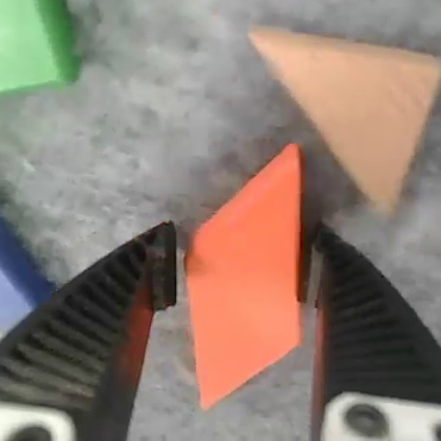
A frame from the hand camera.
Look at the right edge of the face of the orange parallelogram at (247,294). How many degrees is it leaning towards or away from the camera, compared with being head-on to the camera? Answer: 3 degrees towards the camera
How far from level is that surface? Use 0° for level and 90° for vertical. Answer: 2 degrees
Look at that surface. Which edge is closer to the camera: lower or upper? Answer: the upper edge
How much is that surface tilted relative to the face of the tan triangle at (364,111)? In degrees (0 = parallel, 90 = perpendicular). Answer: 2 degrees
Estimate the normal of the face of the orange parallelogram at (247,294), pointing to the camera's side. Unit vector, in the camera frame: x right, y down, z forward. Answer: (-0.07, 0.55, -0.83)
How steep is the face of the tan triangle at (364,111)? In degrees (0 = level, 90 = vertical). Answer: 1 degree
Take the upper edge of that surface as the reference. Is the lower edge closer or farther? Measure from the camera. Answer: farther
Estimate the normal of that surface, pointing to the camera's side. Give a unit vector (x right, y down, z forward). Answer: (-0.06, 0.58, -0.81)
